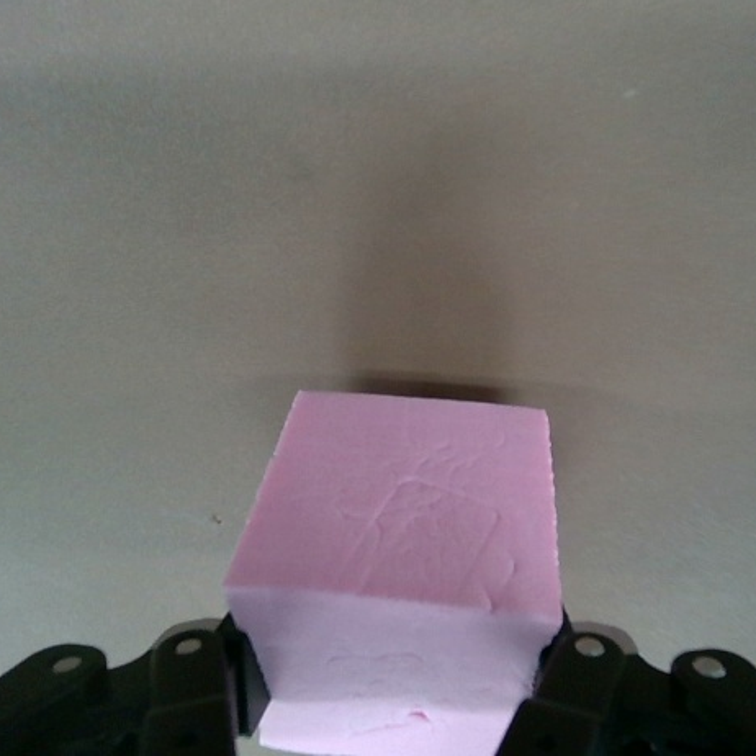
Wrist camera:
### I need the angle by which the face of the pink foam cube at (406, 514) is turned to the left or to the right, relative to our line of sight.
0°.

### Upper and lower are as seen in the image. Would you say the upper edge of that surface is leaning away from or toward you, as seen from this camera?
Away from me.

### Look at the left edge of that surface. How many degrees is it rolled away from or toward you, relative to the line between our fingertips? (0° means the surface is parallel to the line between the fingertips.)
Toward me by 4°.

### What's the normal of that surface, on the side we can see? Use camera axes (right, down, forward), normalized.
(-0.02, -0.73, -0.68)

